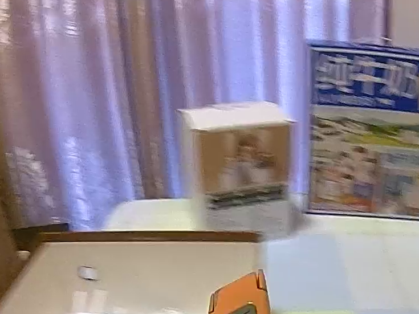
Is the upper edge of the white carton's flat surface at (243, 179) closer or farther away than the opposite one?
closer
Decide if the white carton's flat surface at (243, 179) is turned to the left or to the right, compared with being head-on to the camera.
right
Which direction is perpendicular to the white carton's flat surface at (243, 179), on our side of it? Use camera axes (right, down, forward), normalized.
(0.21, 0.32, -0.92)
